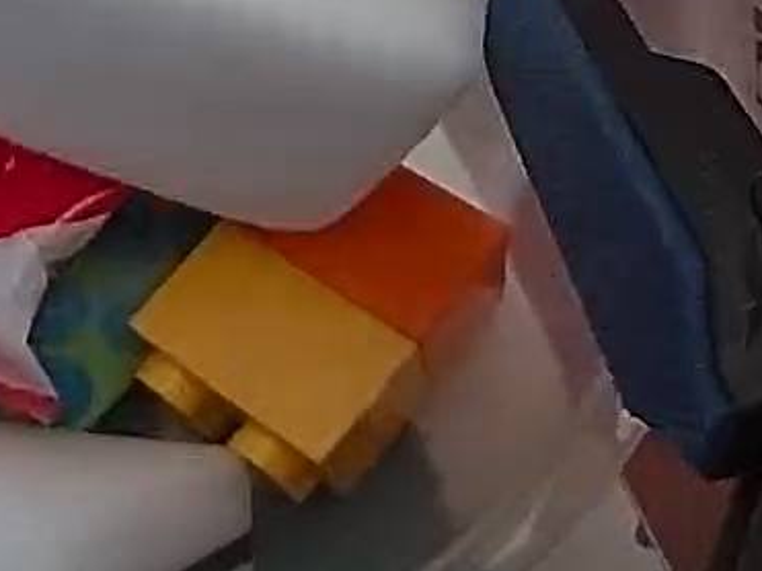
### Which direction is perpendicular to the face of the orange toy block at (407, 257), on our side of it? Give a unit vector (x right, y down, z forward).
x=-0.06, y=-0.28, z=-0.96

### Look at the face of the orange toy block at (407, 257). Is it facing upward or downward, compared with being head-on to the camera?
Upward.

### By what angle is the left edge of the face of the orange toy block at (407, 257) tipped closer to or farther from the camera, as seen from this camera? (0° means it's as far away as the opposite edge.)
3 deg farther from the camera.

